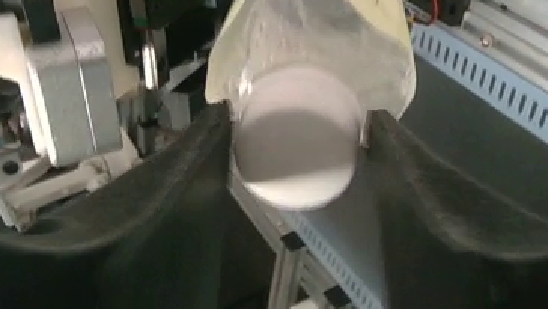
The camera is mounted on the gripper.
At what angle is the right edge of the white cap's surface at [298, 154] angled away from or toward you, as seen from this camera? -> 6 degrees toward me
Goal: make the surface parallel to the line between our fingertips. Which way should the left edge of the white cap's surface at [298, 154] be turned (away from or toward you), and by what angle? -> Turn it 4 degrees toward me
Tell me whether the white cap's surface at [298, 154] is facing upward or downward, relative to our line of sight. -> Downward
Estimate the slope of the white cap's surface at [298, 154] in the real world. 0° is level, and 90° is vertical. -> 51 degrees
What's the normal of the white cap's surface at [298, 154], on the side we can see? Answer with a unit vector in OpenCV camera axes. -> (-0.12, 0.47, -0.87)
